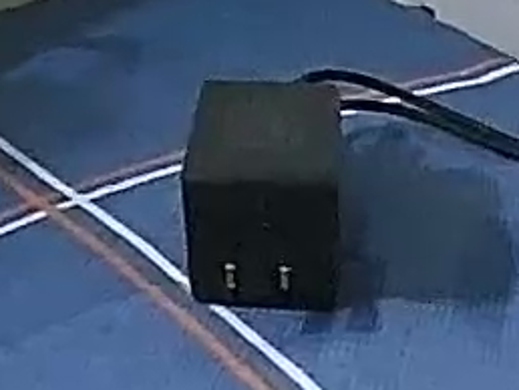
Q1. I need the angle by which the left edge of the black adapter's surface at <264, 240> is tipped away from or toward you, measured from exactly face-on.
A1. Away by 1 degree.

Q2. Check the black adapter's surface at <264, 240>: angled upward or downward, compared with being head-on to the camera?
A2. Down.

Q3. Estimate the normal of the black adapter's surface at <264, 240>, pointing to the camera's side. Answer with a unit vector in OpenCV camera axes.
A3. [-0.02, 0.42, -0.91]

